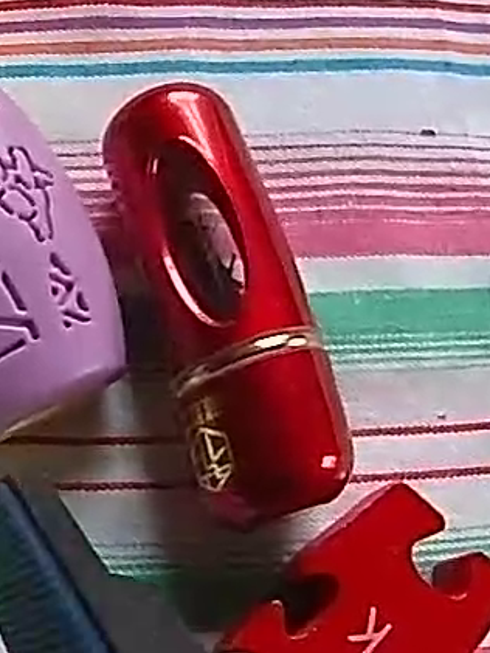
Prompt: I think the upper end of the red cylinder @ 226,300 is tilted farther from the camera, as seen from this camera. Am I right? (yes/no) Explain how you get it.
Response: Ends: upper 157,88; lower 277,517
Axis, lower to upper (right, down, forward): [-0.28, -0.93, 0.24]
Result: yes

